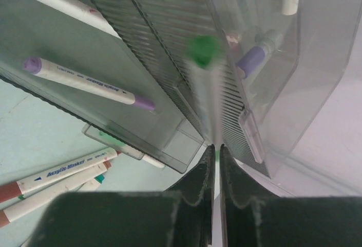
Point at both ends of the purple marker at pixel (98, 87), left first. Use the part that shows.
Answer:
(24, 62) and (155, 107)
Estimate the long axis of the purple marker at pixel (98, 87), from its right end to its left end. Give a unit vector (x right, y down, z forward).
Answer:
[-0.64, -0.20, -0.75]
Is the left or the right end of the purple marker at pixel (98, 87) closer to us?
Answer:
left
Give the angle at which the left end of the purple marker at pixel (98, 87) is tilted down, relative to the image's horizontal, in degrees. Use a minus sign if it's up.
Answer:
-19
